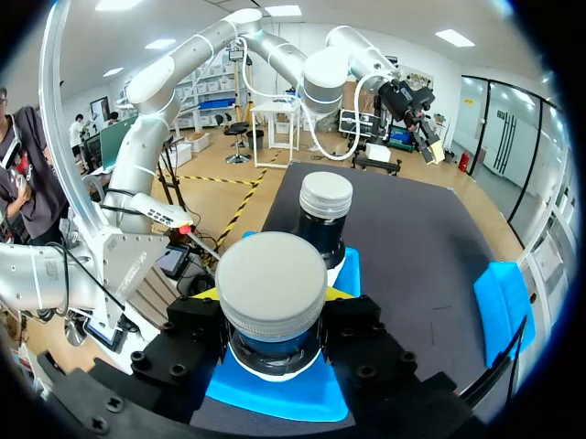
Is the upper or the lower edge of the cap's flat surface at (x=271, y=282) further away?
The upper edge.
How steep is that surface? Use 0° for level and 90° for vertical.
10°.
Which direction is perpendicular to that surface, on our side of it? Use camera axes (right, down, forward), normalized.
[0.04, -0.64, -0.77]
